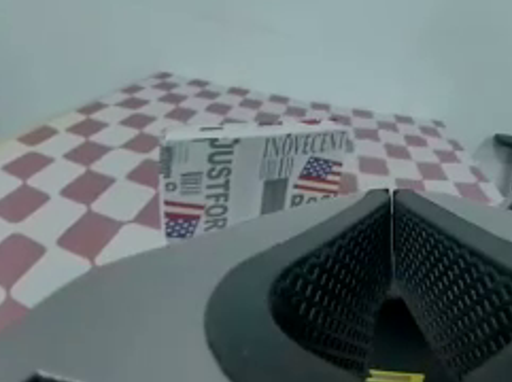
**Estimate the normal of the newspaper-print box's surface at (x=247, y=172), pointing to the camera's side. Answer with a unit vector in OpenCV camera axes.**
(0.35, 0.57, -0.74)

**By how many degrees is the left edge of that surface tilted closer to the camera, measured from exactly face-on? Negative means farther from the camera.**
22

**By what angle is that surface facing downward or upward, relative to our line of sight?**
35 degrees downward

